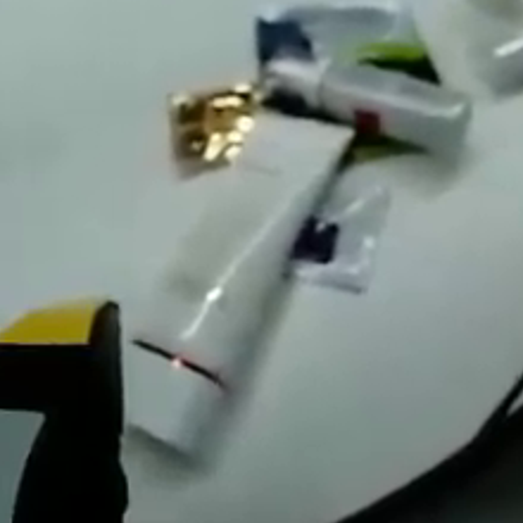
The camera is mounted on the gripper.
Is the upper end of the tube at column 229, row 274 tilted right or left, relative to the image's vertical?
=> Right
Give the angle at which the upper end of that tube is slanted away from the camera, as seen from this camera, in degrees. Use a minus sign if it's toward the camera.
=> 29
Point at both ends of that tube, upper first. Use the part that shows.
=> column 313, row 110 and column 151, row 436
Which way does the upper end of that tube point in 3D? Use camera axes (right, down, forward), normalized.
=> x=0.38, y=-0.80, z=0.47
